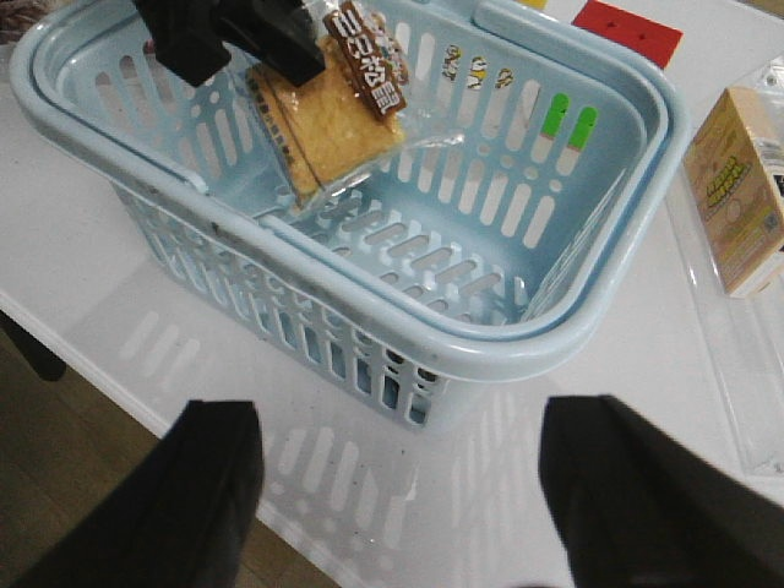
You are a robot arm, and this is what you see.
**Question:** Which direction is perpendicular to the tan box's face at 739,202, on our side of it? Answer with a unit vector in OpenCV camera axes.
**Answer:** x=-1.00, y=-0.07, z=-0.07

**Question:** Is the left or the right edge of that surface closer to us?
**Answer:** The right edge

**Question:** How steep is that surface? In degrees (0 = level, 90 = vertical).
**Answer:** 89 degrees

